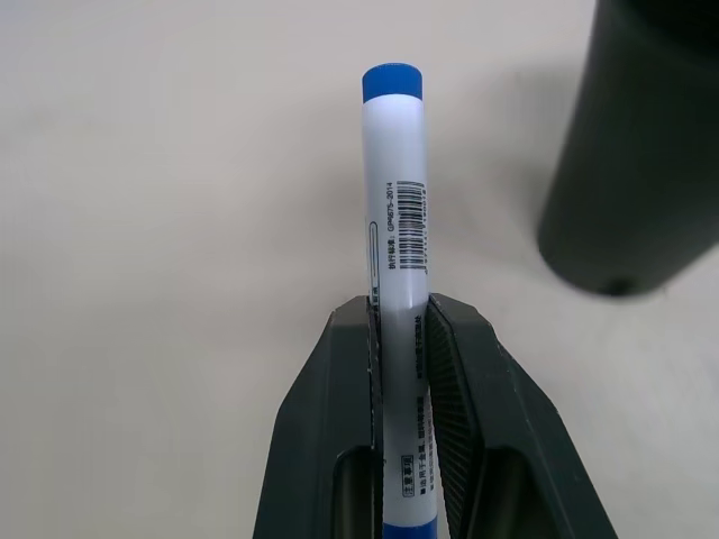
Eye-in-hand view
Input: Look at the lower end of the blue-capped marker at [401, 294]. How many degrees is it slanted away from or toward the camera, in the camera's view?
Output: 0°
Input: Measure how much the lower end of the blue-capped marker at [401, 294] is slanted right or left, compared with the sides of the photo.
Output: 3° right
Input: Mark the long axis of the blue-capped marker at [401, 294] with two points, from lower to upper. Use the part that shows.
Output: [412, 538] and [389, 63]
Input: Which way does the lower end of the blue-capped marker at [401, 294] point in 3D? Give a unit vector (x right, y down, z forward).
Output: (0.04, 1.00, -0.07)
